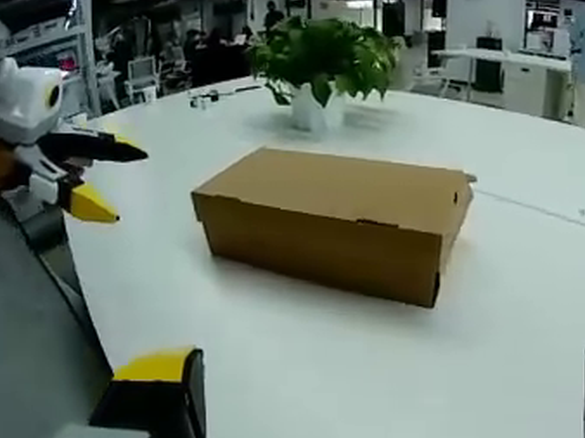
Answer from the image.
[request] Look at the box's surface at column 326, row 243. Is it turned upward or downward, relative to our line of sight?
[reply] down
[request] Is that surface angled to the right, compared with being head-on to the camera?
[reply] no
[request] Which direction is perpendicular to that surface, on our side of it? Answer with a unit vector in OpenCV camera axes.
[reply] x=-0.50, y=0.51, z=-0.70
